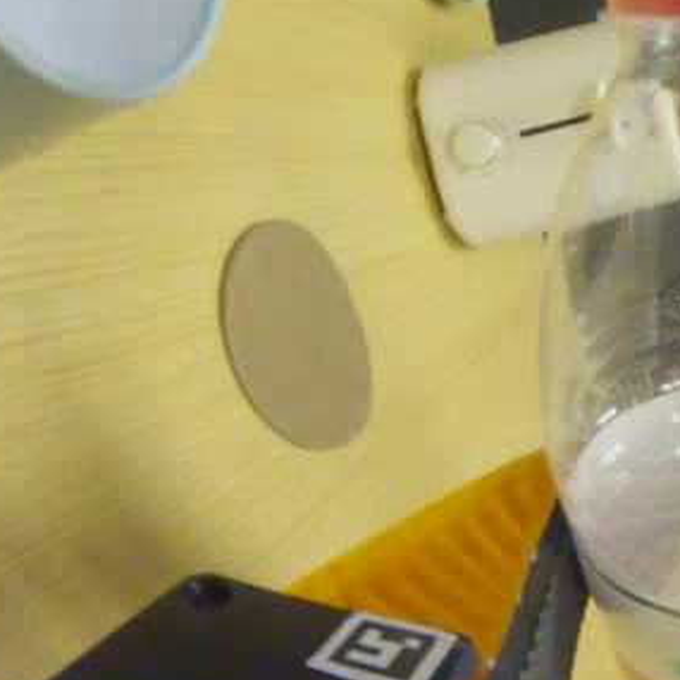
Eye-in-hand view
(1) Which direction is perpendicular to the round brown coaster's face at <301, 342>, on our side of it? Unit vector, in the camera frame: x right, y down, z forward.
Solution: [0.81, -0.18, -0.56]
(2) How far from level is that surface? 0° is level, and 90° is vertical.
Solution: 1°
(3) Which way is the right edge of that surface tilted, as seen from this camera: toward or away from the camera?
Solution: Away
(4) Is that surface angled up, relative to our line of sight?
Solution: Yes
